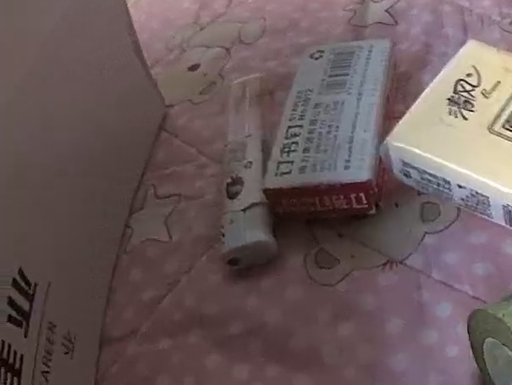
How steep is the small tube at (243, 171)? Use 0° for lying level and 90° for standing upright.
2 degrees
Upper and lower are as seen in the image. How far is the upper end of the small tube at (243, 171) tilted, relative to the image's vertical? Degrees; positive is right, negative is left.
-2
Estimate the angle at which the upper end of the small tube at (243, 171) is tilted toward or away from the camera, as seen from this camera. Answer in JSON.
{"direction": "away", "degrees": 46}
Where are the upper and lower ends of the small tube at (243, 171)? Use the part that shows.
(245, 76) and (250, 267)
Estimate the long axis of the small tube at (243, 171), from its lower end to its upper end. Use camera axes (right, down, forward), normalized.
x=-0.07, y=-0.74, z=0.67
